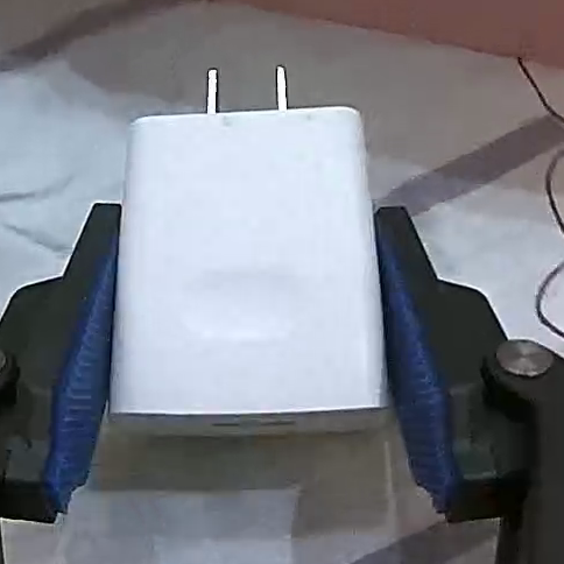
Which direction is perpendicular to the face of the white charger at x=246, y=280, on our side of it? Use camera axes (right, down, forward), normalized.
x=-0.02, y=-0.33, z=-0.95

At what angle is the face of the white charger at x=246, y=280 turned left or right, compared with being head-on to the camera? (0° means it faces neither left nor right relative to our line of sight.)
4° left

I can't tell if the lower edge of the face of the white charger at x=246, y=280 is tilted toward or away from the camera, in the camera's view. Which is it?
toward

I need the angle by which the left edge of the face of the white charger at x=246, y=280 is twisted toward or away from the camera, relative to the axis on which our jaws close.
4° away

